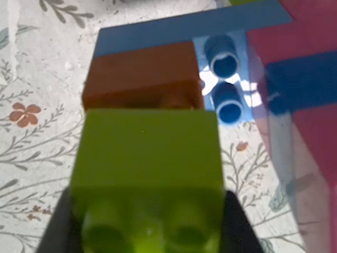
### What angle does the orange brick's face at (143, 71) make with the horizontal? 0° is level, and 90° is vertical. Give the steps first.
Normal (right, down, forward): x=-0.13, y=-0.71, z=-0.69
Up: x=0.09, y=0.60, z=-0.79
Result: 84 deg

